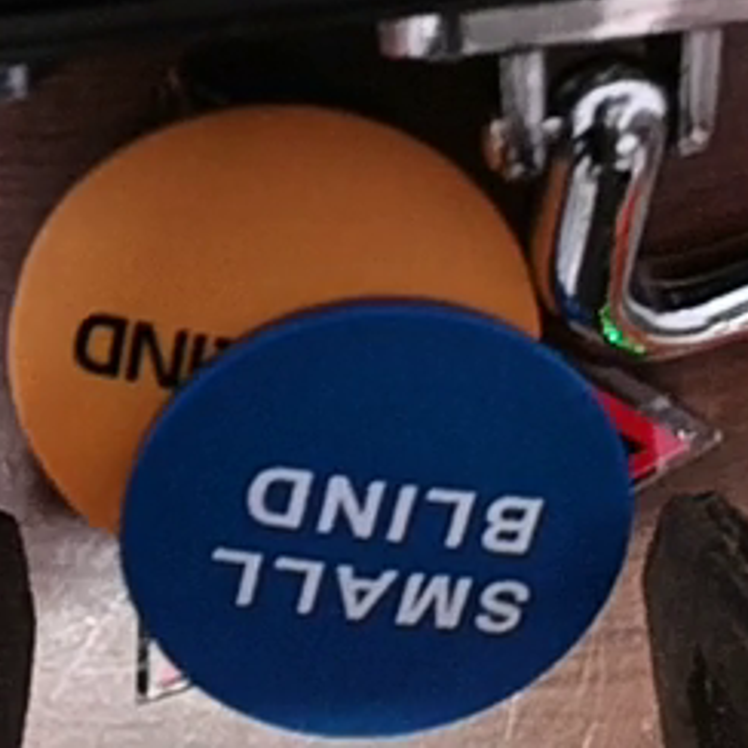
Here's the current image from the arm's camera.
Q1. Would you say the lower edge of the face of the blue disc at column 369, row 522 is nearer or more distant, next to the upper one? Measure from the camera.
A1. More distant

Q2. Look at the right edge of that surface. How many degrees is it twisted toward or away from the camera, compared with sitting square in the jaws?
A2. 5° away from the camera

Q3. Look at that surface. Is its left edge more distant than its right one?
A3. Nope

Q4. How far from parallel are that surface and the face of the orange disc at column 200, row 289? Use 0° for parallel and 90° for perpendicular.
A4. 2°

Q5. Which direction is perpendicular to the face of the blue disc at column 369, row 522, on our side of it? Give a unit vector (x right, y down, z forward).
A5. x=0.13, y=0.36, z=-0.92

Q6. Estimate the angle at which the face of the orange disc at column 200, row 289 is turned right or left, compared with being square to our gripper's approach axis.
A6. 4° right

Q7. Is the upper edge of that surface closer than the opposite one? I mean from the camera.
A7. Yep

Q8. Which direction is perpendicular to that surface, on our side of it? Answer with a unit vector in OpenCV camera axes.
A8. x=0.10, y=0.38, z=-0.92

